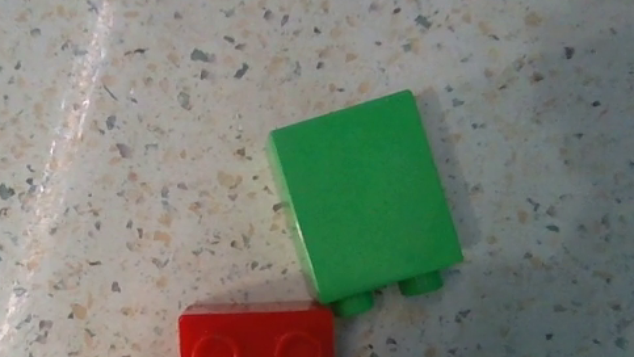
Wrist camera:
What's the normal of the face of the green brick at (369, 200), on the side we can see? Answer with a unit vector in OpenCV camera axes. x=0.16, y=-0.15, z=-0.97
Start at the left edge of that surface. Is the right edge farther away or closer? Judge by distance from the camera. farther away
